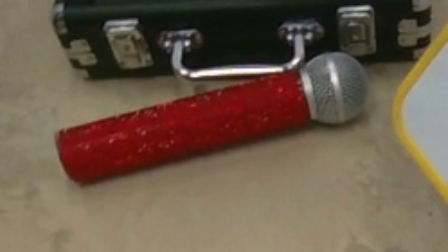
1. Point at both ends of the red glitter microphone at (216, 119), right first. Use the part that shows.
(366, 82) and (60, 159)
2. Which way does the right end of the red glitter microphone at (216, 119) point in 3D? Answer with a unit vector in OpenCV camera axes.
[0.96, -0.26, -0.07]
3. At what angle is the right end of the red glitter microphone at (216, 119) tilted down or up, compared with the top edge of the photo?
Up by 14 degrees
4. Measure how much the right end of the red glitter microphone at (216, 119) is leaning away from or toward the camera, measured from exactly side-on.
Toward the camera by 4 degrees
